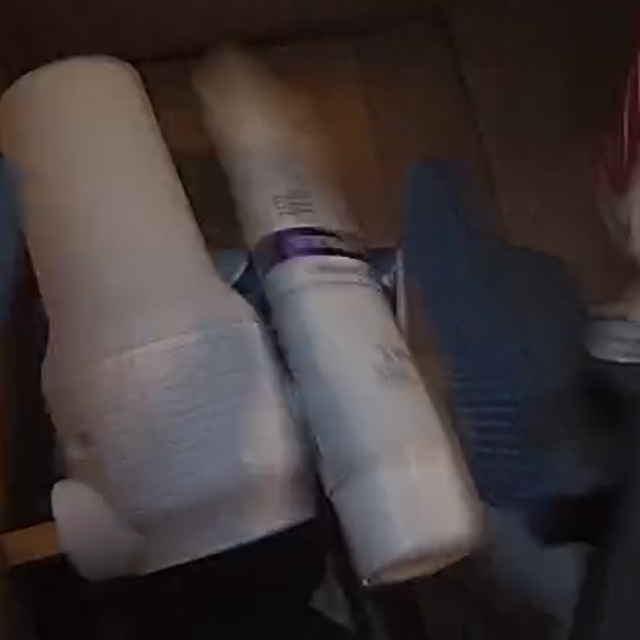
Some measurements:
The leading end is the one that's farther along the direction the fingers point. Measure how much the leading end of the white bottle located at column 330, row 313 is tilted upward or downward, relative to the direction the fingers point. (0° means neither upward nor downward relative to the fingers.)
Up by 7 degrees
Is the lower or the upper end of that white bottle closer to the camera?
Lower
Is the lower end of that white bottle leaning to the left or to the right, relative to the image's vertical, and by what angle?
Right by 21 degrees
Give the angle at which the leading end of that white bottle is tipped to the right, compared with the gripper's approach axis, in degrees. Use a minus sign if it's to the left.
-9
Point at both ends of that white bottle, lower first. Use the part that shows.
column 430, row 572 and column 230, row 49
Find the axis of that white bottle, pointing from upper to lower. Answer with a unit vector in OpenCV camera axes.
[0.26, 0.71, -0.66]
